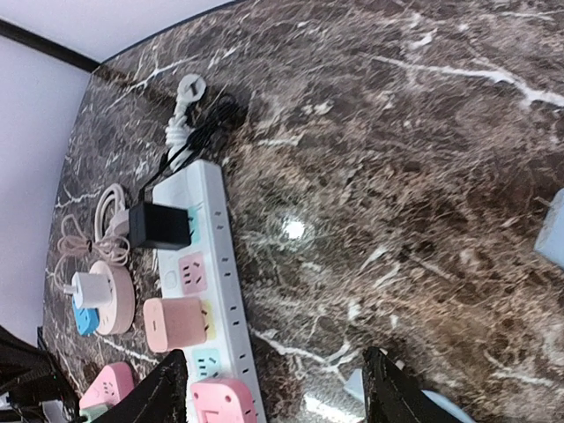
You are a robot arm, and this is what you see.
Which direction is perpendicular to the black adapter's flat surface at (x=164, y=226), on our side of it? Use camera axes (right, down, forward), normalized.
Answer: (0.83, -0.29, -0.48)
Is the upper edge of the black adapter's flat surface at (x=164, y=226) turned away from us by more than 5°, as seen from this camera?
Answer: Yep
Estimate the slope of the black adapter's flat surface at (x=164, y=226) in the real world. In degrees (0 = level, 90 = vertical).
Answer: 89°
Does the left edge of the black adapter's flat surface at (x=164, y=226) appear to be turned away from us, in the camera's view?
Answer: Nope
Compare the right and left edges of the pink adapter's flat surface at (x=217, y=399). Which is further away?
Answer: The left edge
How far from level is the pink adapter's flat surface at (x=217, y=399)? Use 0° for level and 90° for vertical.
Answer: 1°
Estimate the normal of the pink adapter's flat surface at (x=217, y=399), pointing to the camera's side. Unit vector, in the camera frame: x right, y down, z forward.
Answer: (-0.50, -0.17, -0.85)
